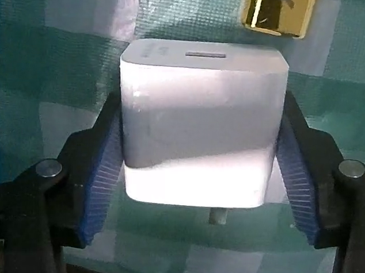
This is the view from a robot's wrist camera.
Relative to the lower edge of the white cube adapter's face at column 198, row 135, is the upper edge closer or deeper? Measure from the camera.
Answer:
closer
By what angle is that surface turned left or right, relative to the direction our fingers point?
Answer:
2° left
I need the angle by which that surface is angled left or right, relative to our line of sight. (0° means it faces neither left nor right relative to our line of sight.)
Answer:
2° left
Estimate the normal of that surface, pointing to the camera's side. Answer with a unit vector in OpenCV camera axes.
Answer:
(-0.08, 0.52, -0.85)
